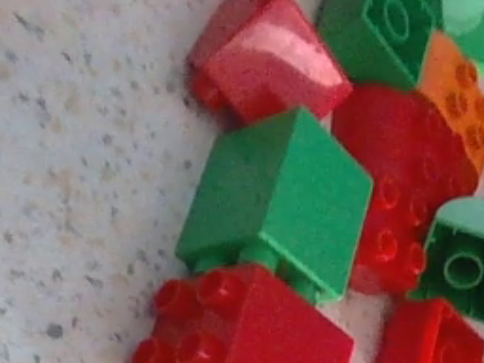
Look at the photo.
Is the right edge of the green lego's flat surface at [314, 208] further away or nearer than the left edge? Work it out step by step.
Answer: Normal (right, down, forward): x=0.67, y=-0.24, z=-0.71
Result: further away
